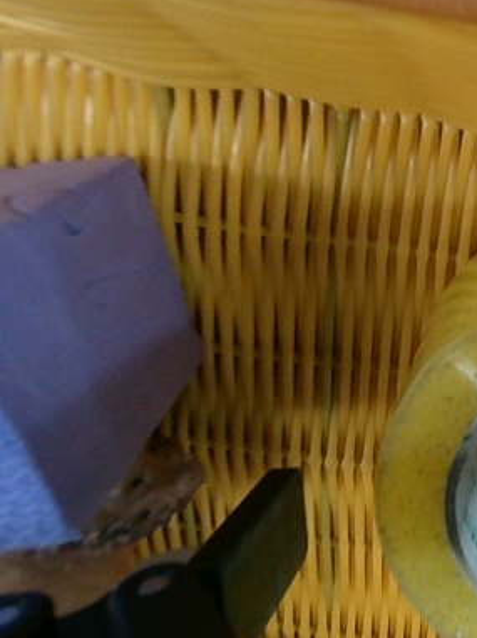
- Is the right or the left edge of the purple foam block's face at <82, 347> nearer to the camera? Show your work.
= Normal (right, down, forward): (0.89, -0.10, -0.44)
Result: The left edge.
